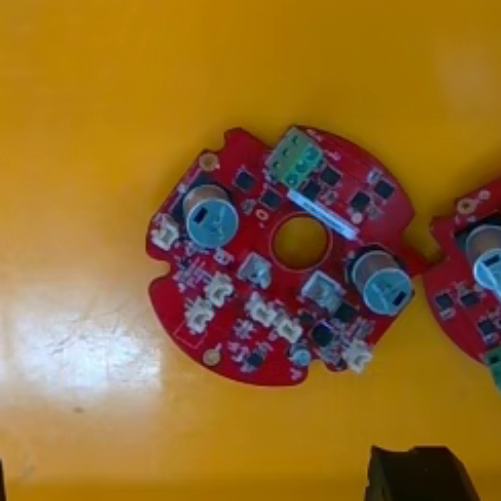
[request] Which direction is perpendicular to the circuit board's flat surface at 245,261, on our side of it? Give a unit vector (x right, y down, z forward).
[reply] x=0.16, y=0.38, z=-0.91
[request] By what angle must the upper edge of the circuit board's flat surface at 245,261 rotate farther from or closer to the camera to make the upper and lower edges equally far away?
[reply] turn it farther from the camera by 23°
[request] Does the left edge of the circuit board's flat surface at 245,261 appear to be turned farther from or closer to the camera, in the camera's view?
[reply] closer
